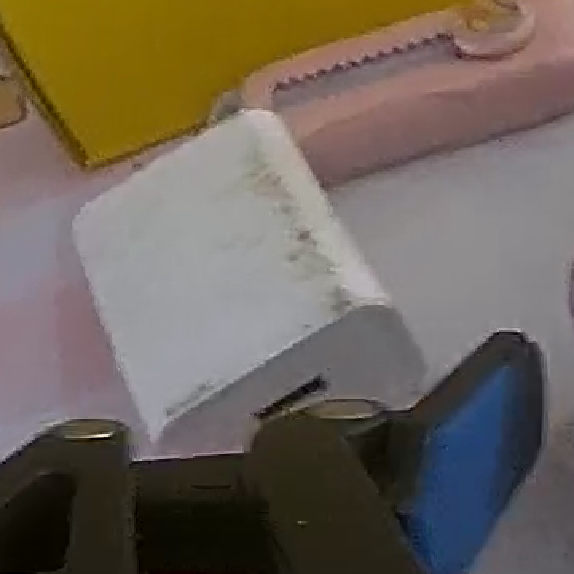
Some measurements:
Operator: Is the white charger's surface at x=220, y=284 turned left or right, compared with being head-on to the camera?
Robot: Left
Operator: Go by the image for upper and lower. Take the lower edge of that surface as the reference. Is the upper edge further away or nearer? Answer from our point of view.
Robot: Further away
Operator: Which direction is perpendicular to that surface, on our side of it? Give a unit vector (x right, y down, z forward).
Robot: x=-0.41, y=-0.53, z=-0.75
